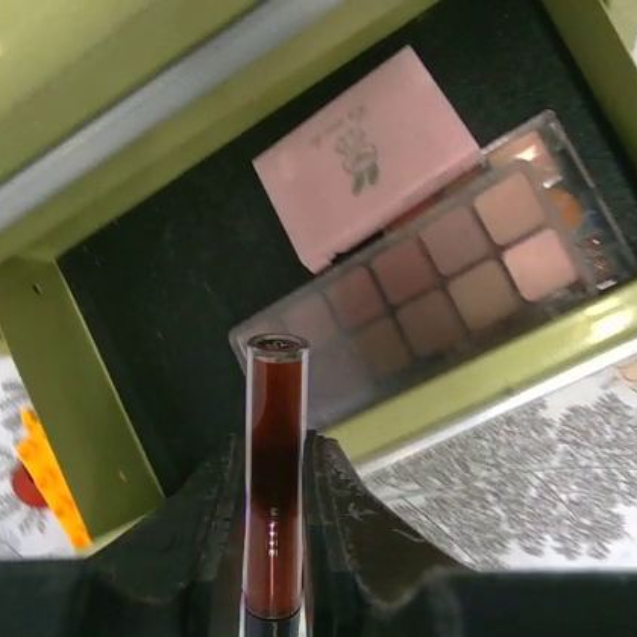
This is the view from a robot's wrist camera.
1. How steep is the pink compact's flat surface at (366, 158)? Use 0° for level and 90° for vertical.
9 degrees
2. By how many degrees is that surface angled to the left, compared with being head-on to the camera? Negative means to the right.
22
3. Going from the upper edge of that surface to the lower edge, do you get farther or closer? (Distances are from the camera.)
closer
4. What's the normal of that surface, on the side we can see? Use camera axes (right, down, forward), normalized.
[-0.40, -0.20, -0.90]
